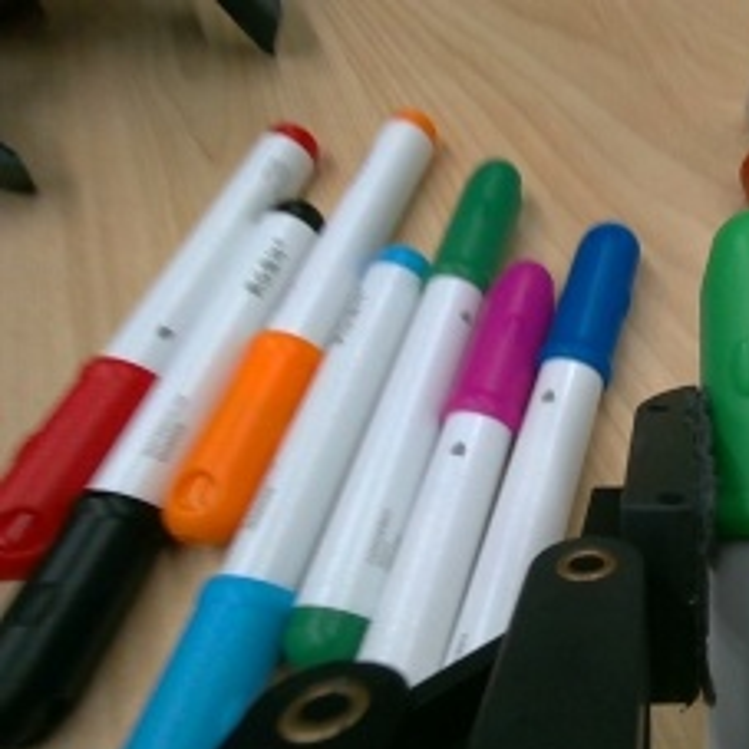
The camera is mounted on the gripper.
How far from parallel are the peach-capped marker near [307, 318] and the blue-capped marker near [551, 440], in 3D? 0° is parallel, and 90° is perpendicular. 5 deg.
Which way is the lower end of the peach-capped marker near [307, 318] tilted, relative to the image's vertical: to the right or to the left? To the left.
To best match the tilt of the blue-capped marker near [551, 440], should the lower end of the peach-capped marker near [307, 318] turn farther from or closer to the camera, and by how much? Turn it farther from the camera by 5 deg.
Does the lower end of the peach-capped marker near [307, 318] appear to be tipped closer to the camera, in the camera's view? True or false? True.
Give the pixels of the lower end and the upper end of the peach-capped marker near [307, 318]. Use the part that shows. [181, 539] and [424, 116]
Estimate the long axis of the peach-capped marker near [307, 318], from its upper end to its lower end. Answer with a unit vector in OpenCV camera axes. [-0.35, 0.79, -0.50]
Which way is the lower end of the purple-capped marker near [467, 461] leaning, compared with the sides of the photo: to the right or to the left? To the left.
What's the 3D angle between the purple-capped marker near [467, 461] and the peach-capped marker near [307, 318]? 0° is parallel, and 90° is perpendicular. 4 deg.
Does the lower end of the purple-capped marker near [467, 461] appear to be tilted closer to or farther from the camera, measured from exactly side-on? Closer to the camera.
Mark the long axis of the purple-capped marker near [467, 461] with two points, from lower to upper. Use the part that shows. [395, 681] and [534, 262]
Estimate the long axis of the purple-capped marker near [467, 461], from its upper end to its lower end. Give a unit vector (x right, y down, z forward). [-0.34, 0.83, -0.45]
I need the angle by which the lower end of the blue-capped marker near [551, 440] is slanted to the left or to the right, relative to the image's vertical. To the left by 19 deg.
